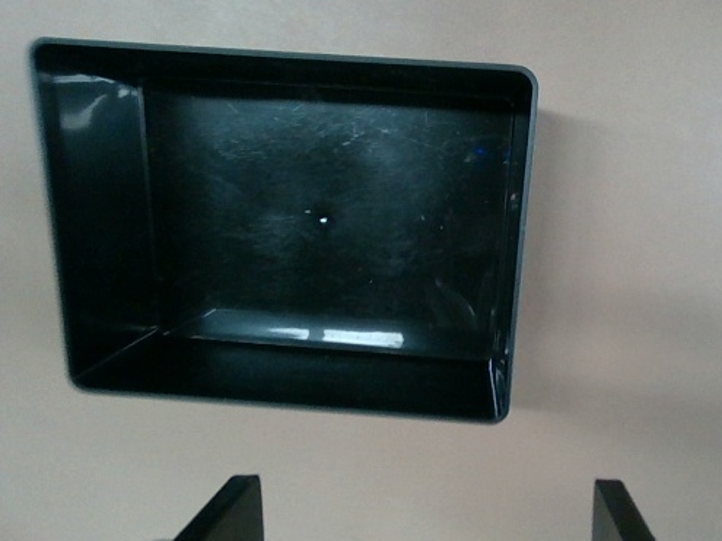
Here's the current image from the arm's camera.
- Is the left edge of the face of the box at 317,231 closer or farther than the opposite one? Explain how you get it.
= Normal (right, down, forward): (-0.23, 0.22, -0.95)
Result: Farther.
